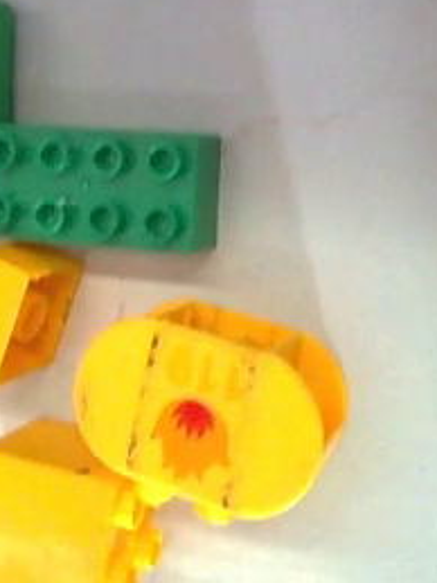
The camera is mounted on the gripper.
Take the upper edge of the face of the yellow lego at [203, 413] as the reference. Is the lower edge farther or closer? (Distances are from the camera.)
farther
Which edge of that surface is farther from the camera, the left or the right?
the left edge
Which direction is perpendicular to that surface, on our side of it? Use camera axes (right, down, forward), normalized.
x=-0.32, y=0.12, z=-0.94
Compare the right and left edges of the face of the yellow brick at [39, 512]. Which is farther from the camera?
the left edge
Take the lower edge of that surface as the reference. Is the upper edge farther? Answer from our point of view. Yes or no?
no
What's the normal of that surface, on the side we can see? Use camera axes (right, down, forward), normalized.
x=-0.30, y=0.11, z=-0.95
